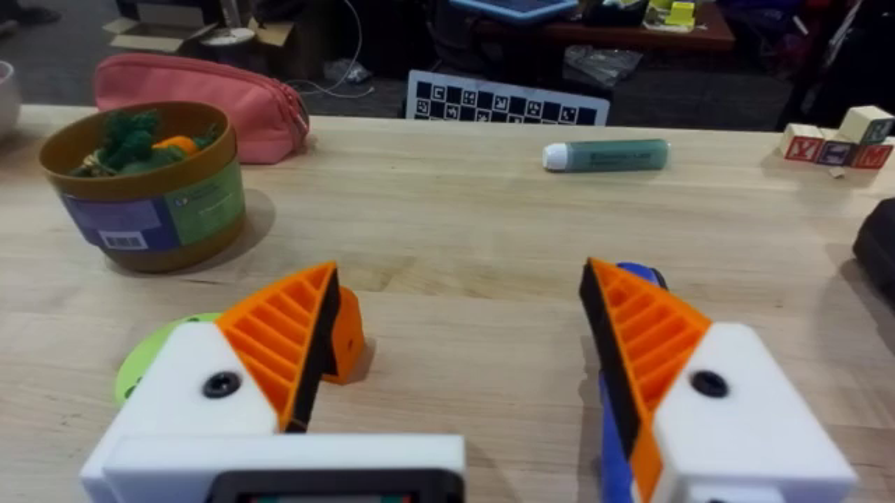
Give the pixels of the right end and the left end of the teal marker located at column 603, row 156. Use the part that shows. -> column 667, row 154 and column 543, row 158
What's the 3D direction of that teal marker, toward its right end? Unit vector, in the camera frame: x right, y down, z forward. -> (1.00, -0.05, 0.08)
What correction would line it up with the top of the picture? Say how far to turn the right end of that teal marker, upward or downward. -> Turn it 2 deg downward
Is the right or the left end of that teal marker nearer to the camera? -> The left end
